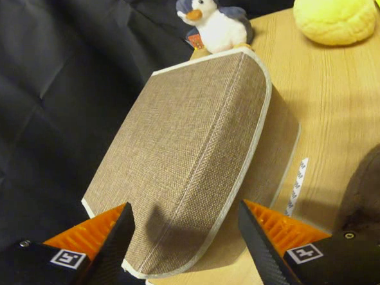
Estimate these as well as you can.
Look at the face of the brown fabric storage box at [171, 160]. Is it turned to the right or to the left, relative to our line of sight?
left
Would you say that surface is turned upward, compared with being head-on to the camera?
yes
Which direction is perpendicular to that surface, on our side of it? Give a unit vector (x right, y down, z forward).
[-0.67, -0.39, -0.63]
